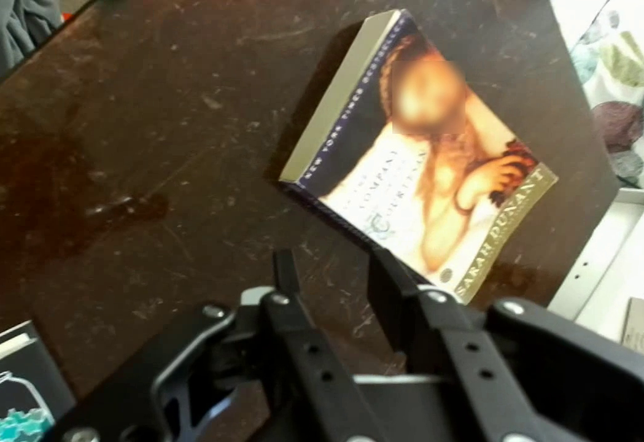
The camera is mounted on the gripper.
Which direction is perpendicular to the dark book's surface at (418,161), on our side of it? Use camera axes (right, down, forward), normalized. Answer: (0.60, 0.16, -0.78)
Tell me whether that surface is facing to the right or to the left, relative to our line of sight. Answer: To the right.
